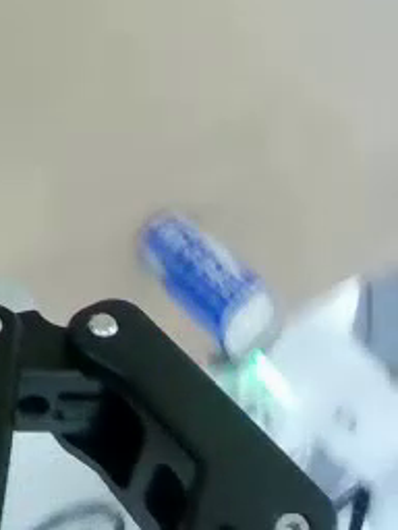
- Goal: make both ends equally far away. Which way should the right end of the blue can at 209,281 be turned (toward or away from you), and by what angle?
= turn it away from me by 37 degrees
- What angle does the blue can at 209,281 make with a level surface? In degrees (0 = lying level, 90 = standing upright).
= 84 degrees
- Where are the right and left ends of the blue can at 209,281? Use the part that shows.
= 268,340 and 147,222
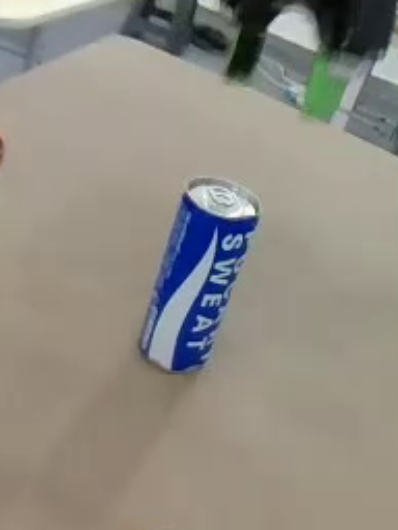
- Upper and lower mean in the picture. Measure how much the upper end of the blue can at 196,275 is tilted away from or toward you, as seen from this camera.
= toward me by 30 degrees
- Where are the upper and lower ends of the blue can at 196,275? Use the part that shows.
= 227,180 and 167,370
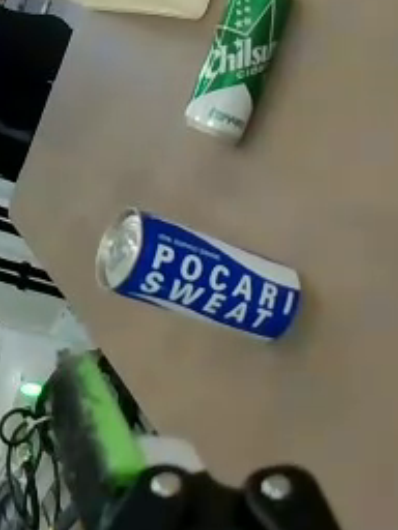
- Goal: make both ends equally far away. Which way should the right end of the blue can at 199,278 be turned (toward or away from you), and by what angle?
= turn it toward me by 29 degrees
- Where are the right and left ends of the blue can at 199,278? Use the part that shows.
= 298,313 and 100,244
